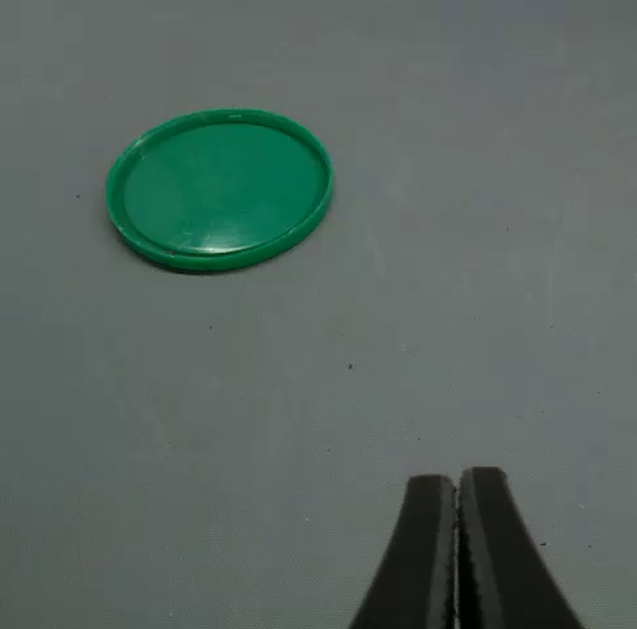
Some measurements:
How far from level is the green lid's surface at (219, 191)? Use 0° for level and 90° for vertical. 0°
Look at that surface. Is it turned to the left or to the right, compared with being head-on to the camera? Left
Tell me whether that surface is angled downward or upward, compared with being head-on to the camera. Up
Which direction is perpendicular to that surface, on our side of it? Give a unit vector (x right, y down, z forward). (-0.09, -0.62, -0.78)
